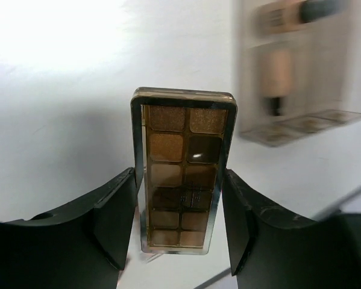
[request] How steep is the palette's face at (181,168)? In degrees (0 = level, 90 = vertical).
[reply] 33°.
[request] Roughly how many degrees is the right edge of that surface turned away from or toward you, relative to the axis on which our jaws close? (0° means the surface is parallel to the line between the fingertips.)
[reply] 1° away.
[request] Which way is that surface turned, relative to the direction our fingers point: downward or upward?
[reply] Up.
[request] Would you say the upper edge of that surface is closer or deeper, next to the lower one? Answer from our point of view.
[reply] Closer.
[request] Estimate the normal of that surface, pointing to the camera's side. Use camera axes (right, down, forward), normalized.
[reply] x=-0.03, y=0.55, z=-0.83
